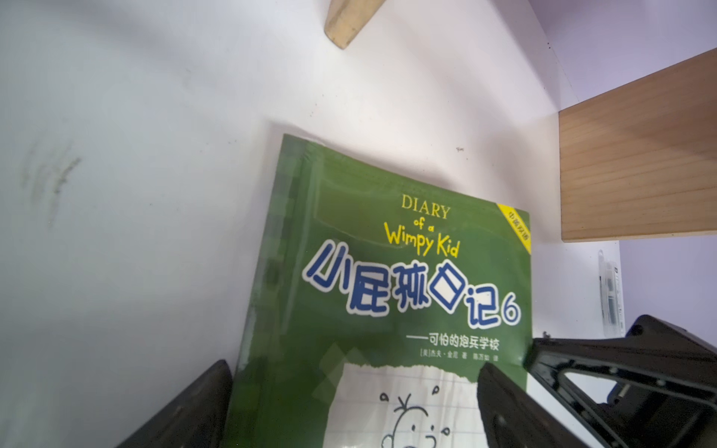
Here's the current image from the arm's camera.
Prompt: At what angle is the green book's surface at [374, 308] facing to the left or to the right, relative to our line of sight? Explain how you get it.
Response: Normal (right, down, forward): (0.39, -0.15, -0.91)
Result: 27 degrees right

